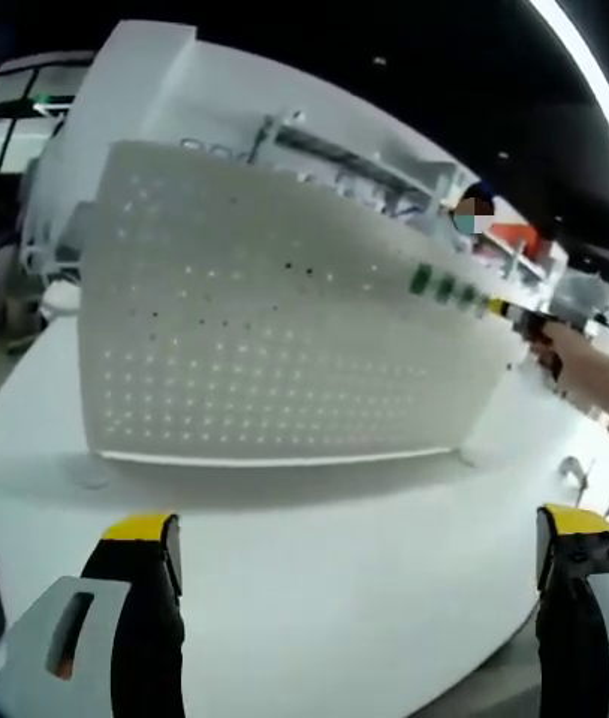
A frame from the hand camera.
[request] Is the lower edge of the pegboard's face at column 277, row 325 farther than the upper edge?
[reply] Yes
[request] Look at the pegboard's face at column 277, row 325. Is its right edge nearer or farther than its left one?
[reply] Farther
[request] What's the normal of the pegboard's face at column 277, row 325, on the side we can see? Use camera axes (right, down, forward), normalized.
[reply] x=0.32, y=0.45, z=-0.83
